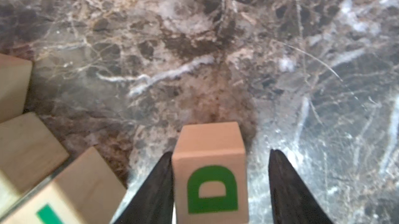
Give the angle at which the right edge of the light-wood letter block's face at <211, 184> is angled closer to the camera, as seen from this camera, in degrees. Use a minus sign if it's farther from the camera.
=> -3
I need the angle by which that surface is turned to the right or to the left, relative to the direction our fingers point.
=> 6 degrees to the right.
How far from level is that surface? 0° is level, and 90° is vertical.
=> 4 degrees.
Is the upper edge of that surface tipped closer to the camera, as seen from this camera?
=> Yes.
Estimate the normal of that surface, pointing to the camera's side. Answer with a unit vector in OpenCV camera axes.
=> [-0.01, 0.26, -0.96]
